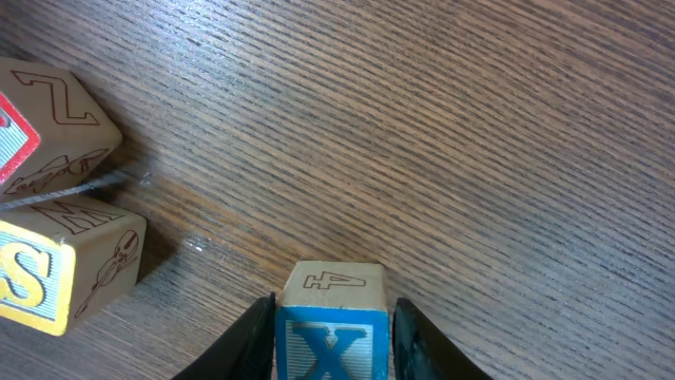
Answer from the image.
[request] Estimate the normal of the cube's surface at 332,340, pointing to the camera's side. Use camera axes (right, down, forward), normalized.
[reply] [-0.07, 0.13, -0.99]
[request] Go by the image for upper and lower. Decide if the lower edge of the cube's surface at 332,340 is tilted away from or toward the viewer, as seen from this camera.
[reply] Away
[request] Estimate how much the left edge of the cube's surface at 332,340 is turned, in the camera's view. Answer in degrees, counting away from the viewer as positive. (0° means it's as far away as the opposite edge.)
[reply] 5
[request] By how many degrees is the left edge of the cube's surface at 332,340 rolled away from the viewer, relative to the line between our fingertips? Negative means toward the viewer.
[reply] 4
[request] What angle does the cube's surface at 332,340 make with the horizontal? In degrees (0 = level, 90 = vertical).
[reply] 4°
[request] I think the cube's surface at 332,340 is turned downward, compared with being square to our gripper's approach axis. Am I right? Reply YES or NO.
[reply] NO
